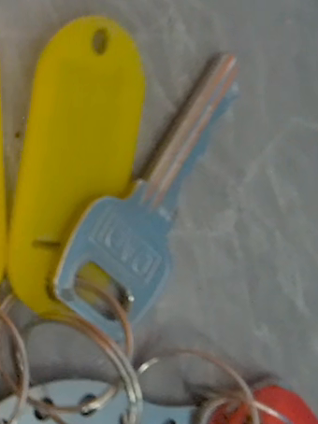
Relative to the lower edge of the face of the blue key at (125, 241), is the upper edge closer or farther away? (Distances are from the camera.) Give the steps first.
Normal (right, down, forward): (0.71, 0.09, -0.70)
Result: closer

